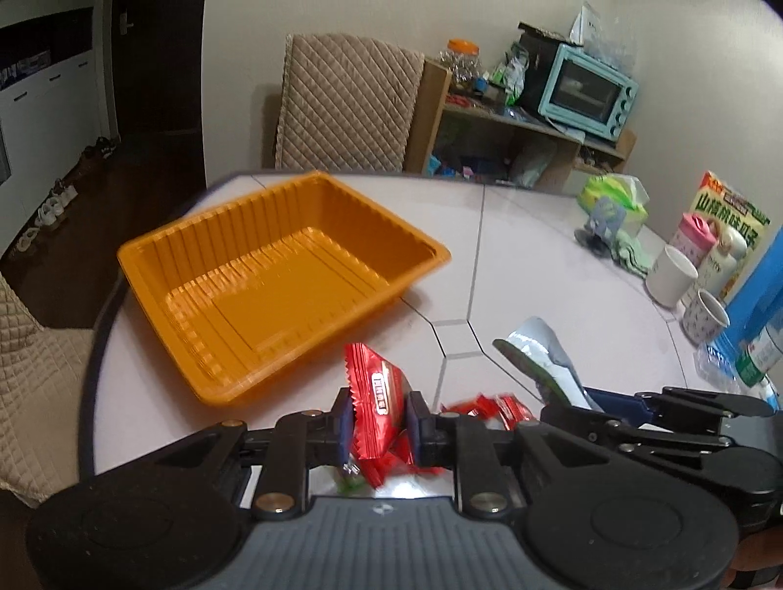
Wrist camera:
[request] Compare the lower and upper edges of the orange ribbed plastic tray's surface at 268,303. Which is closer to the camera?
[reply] lower
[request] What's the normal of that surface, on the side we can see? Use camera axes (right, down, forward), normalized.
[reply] (0.19, -0.71, -0.68)
